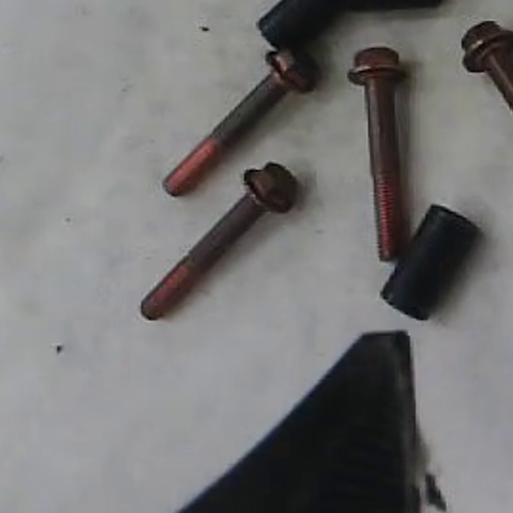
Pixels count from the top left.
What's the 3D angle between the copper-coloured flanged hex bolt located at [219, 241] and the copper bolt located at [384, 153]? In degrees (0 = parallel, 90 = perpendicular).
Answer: 60°.
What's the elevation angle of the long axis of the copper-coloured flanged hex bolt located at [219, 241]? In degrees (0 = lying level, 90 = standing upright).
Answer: 7°.
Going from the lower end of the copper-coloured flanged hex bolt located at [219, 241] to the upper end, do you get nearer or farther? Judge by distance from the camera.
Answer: Nearer.
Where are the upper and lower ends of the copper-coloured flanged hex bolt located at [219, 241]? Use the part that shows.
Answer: [287, 170] and [145, 317]
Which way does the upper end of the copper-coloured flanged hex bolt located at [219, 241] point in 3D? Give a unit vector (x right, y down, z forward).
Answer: [0.58, -0.63, -0.51]
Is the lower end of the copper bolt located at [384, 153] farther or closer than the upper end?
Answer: Closer.
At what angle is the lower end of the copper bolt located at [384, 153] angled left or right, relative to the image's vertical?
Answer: 5° right.
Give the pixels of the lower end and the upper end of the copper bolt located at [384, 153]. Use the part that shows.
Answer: [394, 260] and [374, 48]
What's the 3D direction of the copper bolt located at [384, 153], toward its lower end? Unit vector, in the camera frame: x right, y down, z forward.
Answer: [0.07, 0.99, -0.15]
